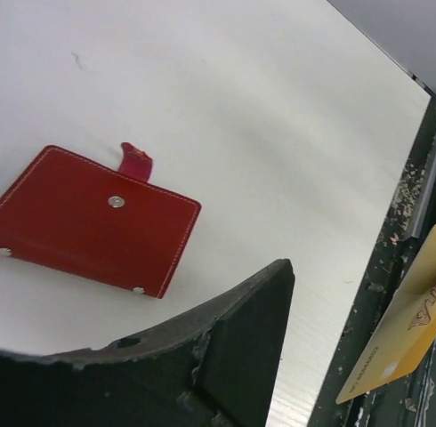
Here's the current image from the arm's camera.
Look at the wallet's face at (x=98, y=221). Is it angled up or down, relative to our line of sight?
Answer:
Up
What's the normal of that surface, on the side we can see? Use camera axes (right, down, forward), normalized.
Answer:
[0.27, -0.43, -0.86]
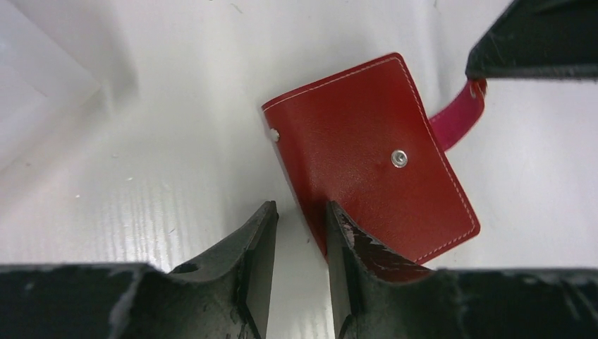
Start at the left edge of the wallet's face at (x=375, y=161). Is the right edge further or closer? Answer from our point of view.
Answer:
Further
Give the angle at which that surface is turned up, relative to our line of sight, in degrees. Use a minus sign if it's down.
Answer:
5
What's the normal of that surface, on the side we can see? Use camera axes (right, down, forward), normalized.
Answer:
[0.12, -0.06, -0.99]
